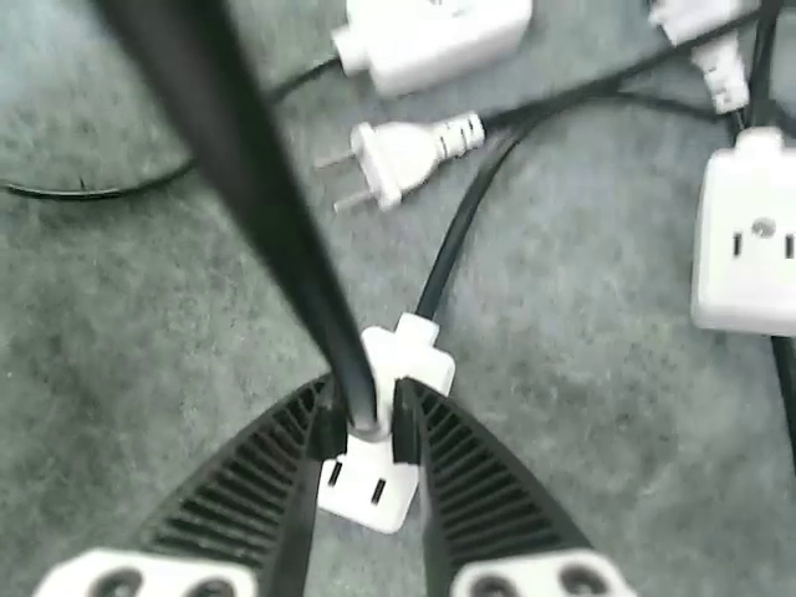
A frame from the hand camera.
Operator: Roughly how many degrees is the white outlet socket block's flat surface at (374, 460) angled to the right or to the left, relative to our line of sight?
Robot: 1 degree right
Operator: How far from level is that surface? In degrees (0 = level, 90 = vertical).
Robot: 3 degrees
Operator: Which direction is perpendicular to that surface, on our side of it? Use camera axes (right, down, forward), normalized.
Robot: [0.05, -0.07, -1.00]
